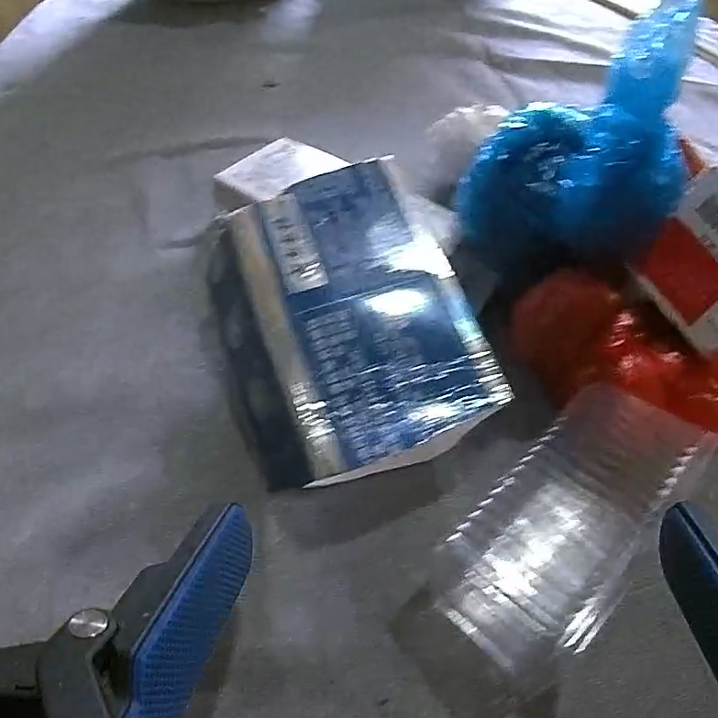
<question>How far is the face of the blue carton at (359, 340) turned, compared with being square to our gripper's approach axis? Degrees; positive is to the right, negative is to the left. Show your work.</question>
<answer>Normal (right, down, forward): (0.05, -0.34, -0.94)
Fingers: (0.15, -0.27, 0.95)
Result: 13</answer>
